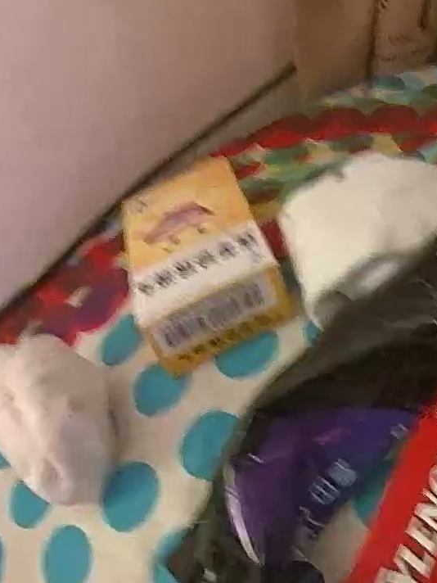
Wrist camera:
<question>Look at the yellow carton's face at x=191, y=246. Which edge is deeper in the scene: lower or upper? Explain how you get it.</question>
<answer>Normal (right, down, forward): [-0.32, -0.68, -0.66]
Result: upper</answer>
